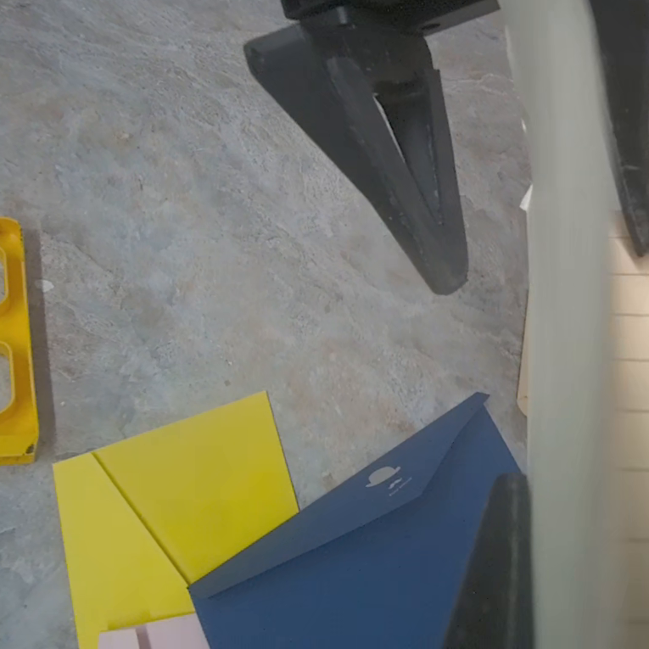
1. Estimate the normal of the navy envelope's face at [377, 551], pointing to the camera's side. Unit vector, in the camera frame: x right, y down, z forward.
[0.30, -0.39, -0.87]
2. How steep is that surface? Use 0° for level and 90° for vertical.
1°
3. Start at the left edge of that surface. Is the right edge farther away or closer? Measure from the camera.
farther away
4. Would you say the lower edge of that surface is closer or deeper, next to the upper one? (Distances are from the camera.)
closer
